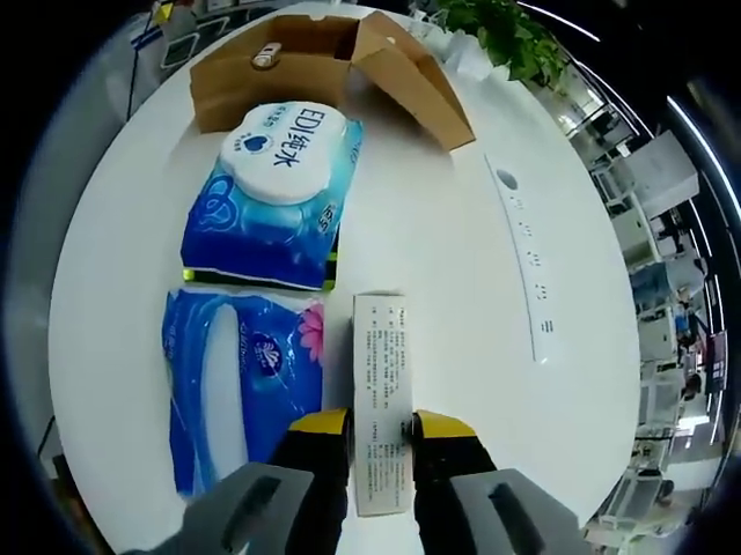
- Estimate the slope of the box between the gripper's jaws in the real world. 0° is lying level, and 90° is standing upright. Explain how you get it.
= Ends: lower x=385, y=516; upper x=378, y=294
Axis, upper to lower (right, down, forward): (0.01, 0.91, -0.41)
Up: (0.27, -0.32, -0.91)
Result: 5°.
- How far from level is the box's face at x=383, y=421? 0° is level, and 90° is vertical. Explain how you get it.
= Normal (right, down, forward): (0.05, -0.40, -0.91)
Up: (0.27, -0.32, -0.91)
Result: 14°.
